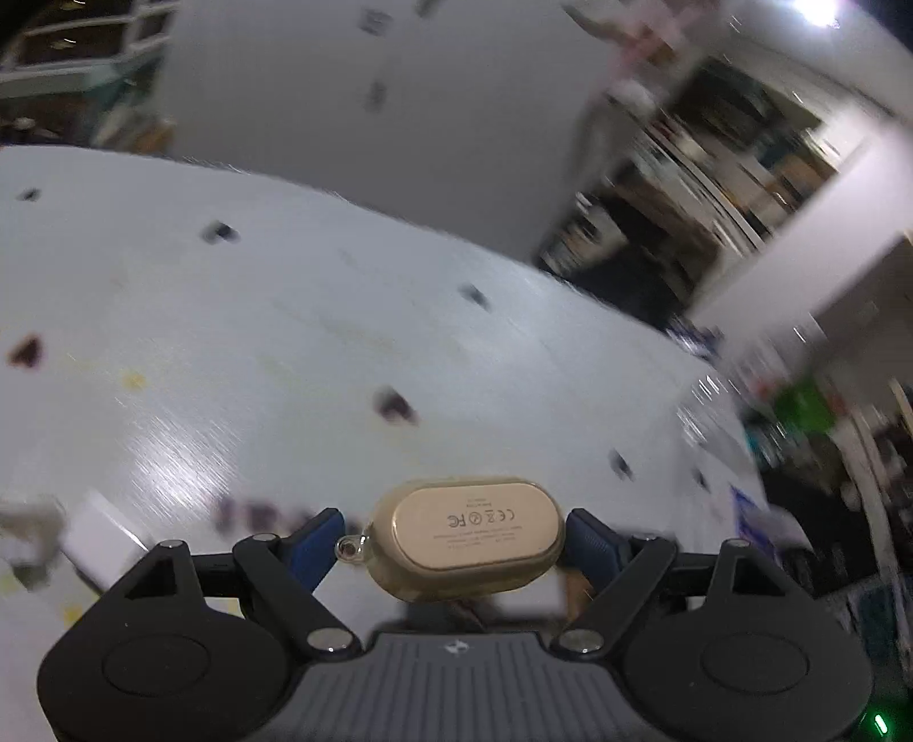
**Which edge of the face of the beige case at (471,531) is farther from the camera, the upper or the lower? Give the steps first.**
Normal (right, down, forward): x=0.18, y=-0.69, z=-0.70
Result: Upper

